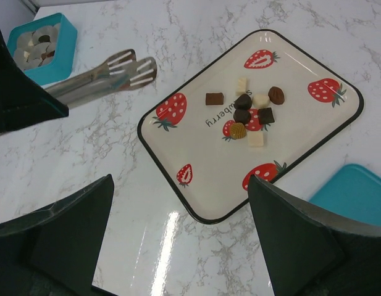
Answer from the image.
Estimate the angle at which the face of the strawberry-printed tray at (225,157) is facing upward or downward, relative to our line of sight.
upward by 18 degrees

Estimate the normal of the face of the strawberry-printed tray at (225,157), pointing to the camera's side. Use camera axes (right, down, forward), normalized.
(-0.25, -0.34, -0.91)

